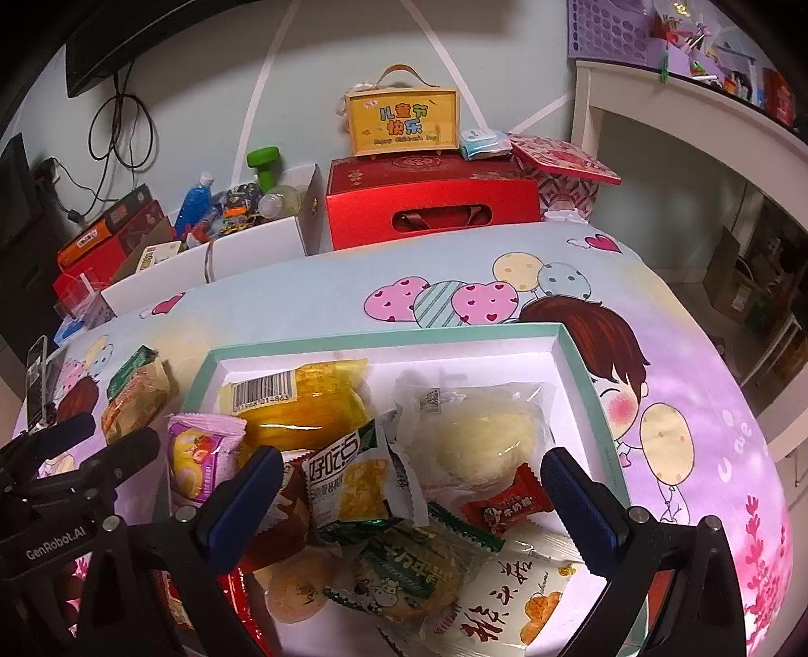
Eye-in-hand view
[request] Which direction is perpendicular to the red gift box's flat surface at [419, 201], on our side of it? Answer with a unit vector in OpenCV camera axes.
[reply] x=0.14, y=0.36, z=-0.92
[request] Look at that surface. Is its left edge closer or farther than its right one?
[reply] Closer.
